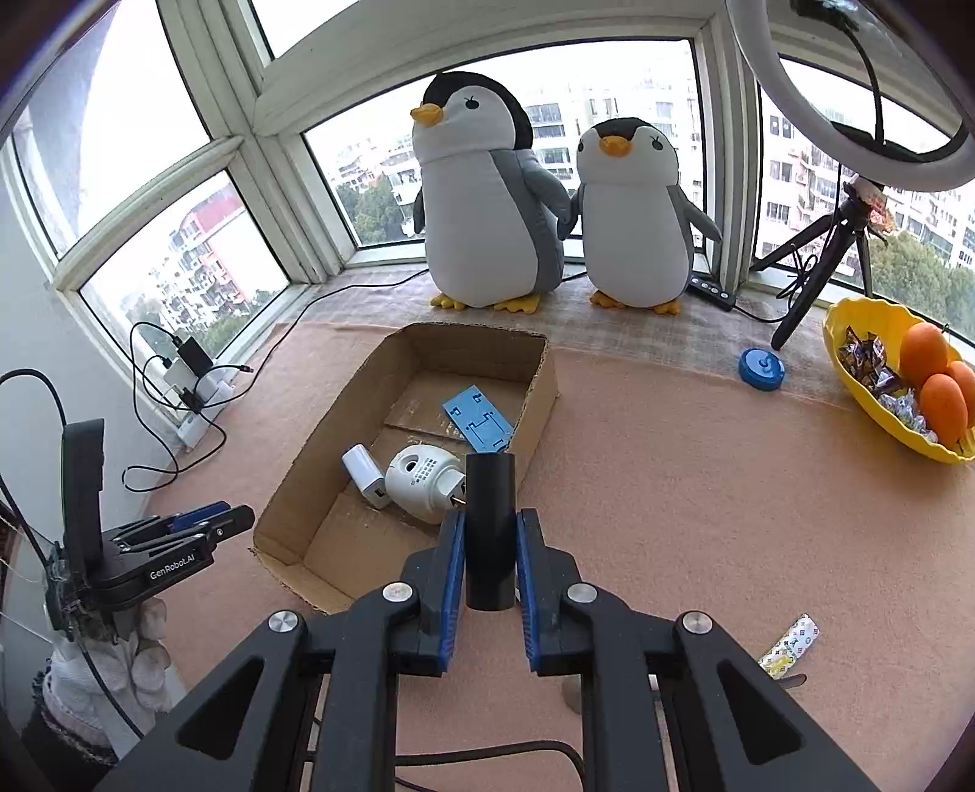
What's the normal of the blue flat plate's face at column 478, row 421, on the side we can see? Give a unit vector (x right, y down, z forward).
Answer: x=-0.23, y=-0.60, z=-0.77
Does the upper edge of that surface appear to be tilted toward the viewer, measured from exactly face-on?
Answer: no
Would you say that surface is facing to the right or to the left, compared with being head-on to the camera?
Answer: to the left
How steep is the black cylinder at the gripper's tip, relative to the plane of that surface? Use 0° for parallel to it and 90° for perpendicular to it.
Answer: 25 deg
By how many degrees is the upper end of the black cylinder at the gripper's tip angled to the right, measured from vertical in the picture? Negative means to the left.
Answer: -1
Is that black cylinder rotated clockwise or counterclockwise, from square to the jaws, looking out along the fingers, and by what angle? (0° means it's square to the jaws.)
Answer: counterclockwise by 1 deg
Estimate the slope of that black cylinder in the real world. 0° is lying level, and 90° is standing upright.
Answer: 30 deg
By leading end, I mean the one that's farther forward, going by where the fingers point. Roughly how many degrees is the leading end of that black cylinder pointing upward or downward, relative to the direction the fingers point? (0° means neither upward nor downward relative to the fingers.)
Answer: upward by 67 deg
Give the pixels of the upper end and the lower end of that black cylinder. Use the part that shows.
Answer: column 488, row 452 and column 491, row 611
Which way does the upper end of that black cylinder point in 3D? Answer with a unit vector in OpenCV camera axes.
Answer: x=-0.02, y=-0.98, z=0.21
